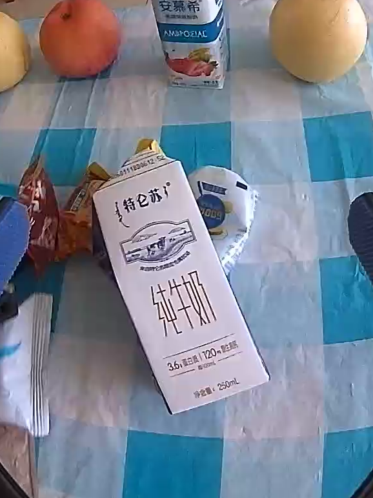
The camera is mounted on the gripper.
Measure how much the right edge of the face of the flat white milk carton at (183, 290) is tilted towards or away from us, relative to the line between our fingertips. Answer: 3 degrees towards.
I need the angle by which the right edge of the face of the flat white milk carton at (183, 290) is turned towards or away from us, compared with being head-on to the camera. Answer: 4 degrees towards.
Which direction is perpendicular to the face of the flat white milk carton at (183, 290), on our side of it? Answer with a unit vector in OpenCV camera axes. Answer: [-0.06, -0.14, -0.99]
